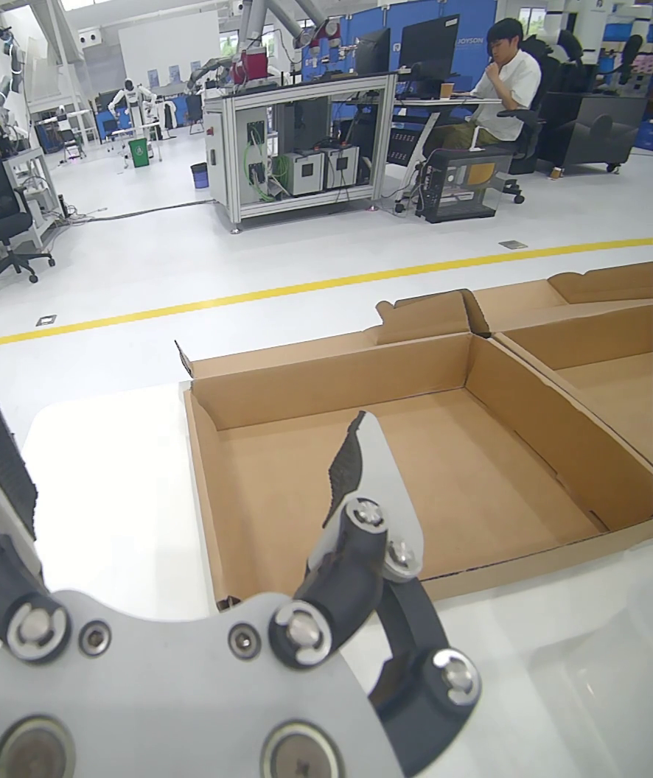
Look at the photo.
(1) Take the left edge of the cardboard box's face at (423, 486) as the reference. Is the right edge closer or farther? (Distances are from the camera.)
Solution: farther
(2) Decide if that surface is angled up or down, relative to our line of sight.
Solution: up
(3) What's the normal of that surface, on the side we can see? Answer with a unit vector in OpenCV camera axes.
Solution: [0.09, -0.77, -0.63]
